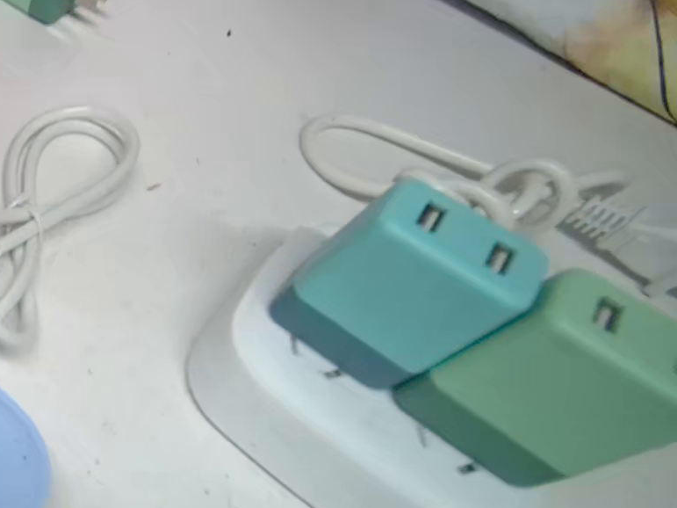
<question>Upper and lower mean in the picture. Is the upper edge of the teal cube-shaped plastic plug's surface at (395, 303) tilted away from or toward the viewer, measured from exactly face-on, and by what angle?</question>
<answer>34 degrees toward</answer>
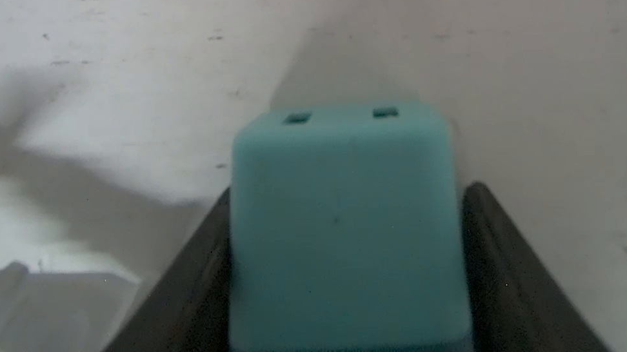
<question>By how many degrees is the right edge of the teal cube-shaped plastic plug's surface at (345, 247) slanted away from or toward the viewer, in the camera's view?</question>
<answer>2 degrees toward</answer>
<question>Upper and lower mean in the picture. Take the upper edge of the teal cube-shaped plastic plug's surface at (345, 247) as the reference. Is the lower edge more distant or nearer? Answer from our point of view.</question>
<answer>more distant</answer>
